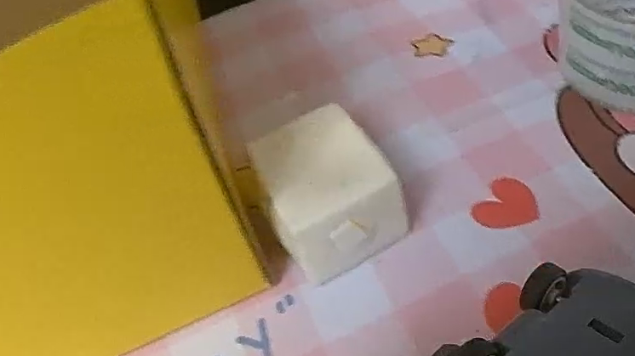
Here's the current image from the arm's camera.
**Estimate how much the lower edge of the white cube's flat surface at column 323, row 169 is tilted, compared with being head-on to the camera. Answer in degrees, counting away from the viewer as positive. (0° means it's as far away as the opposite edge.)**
-46

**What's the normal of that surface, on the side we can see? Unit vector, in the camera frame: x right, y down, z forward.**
(-0.22, -0.69, -0.69)

